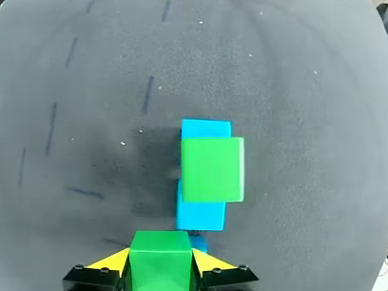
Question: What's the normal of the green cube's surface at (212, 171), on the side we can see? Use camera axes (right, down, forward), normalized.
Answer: [0.07, -0.07, -0.99]

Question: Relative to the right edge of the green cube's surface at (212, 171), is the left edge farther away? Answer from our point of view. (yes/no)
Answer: no

